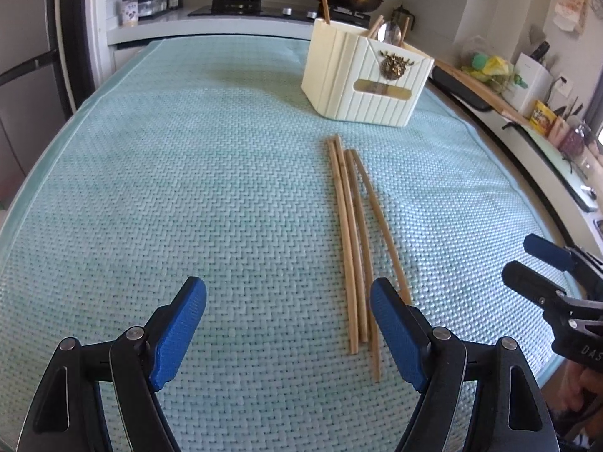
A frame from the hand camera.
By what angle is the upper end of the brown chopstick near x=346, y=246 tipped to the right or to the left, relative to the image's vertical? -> 6° to the left
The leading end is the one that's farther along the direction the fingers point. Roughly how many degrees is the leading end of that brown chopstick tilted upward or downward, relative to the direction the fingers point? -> 34° upward
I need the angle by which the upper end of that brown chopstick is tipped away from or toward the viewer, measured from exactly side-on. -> 39° away from the viewer
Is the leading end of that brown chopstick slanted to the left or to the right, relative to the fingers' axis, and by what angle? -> 3° to the right
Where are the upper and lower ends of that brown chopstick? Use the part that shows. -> x=331, y=138 and x=354, y=353
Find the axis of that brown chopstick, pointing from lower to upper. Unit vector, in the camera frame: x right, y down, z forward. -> (0.01, -0.79, 0.61)
